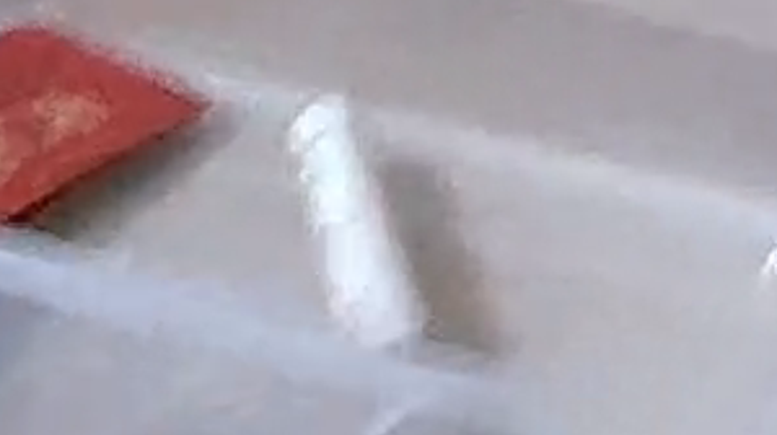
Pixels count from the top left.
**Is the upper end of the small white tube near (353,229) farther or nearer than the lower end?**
Farther.

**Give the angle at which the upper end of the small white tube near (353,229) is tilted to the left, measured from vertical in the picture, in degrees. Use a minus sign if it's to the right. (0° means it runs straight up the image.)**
18

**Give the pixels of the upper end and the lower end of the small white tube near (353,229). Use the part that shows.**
(310,102) and (394,357)

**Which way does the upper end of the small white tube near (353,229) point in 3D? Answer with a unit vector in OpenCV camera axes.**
x=-0.24, y=-0.67, z=0.71

